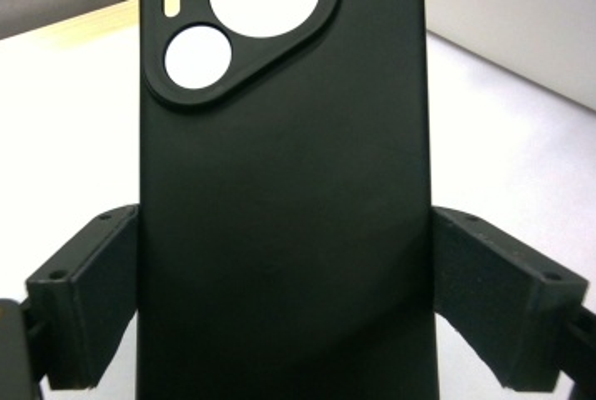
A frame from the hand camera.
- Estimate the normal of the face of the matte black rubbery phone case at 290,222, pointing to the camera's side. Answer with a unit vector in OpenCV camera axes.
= x=0.05, y=0.00, z=-1.00
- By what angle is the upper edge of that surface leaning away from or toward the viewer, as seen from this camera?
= Toward by 3 deg
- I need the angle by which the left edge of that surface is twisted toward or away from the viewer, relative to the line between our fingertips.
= Away by 4 deg
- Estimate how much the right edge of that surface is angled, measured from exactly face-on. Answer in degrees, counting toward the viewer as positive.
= -2
